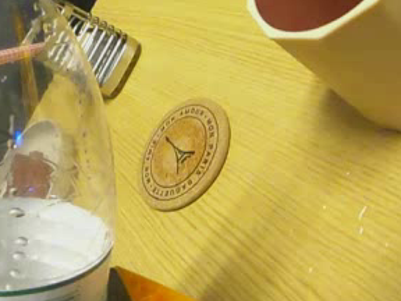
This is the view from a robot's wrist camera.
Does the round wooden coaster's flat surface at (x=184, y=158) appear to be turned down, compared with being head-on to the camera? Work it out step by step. Normal (right, down, forward): [-0.61, -0.43, -0.67]
Result: nope
